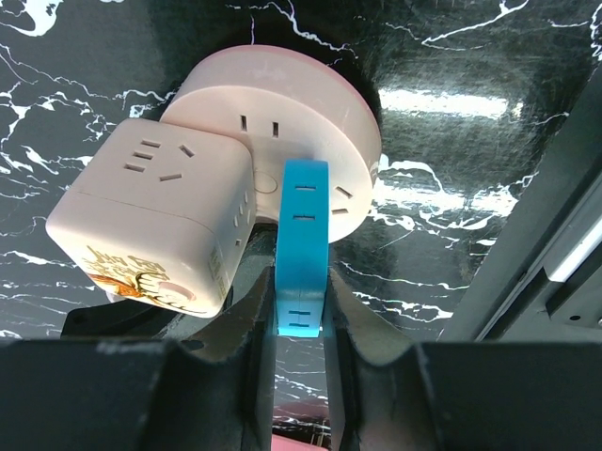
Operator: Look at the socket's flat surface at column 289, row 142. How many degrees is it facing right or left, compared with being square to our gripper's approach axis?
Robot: Left by 11°
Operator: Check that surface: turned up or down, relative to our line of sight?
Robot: Down
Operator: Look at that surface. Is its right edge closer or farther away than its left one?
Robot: Closer
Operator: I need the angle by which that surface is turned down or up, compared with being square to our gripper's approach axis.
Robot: Down by 1°
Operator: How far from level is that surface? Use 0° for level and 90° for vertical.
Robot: 5°
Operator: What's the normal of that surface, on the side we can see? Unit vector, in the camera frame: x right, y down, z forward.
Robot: (-0.20, 0.76, -0.62)
